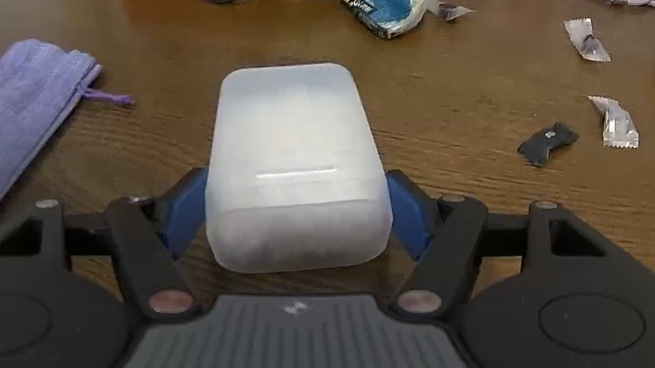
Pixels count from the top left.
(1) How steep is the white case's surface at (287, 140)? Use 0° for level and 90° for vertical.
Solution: 2 deg
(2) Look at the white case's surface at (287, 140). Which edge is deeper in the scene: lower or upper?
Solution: the upper edge
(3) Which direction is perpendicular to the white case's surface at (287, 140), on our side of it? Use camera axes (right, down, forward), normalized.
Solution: (0.05, -0.64, -0.77)
